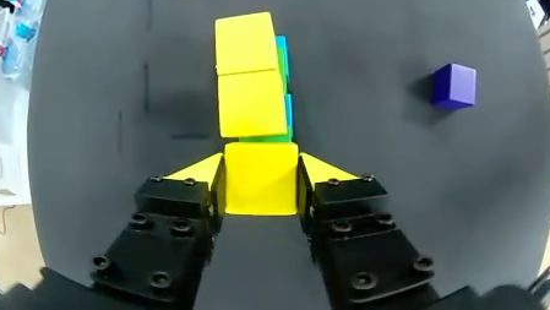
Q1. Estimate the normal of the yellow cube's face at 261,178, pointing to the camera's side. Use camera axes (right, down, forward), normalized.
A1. x=-0.11, y=0.01, z=-0.99

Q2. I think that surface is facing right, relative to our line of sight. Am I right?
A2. No

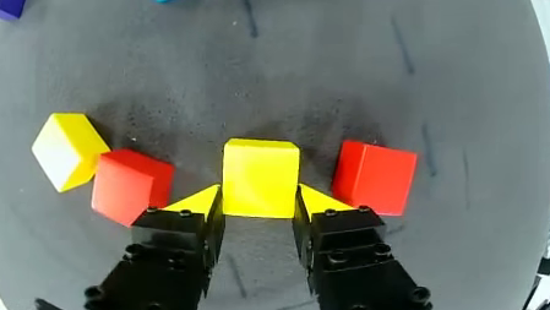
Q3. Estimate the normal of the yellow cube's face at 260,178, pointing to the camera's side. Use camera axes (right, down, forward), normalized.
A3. x=0.07, y=0.19, z=-0.98

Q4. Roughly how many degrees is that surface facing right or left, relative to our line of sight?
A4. 1 degree right

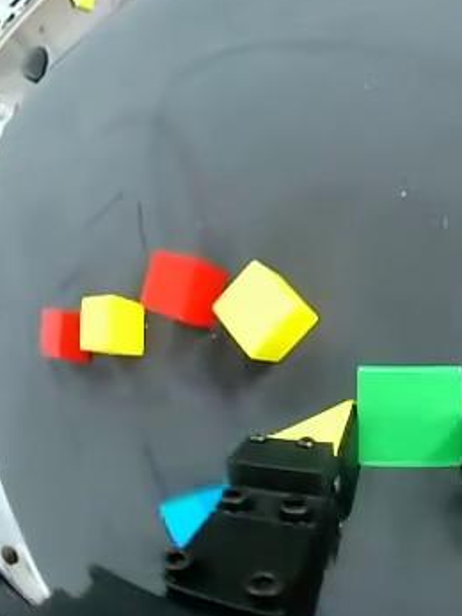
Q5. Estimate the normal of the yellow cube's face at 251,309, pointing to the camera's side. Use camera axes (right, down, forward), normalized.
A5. x=-0.49, y=-0.17, z=-0.86

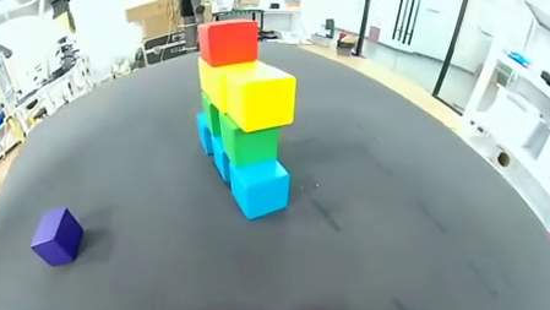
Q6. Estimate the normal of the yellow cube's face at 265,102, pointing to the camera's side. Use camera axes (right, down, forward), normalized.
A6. x=0.38, y=0.44, z=-0.81

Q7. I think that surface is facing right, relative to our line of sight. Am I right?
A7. Yes

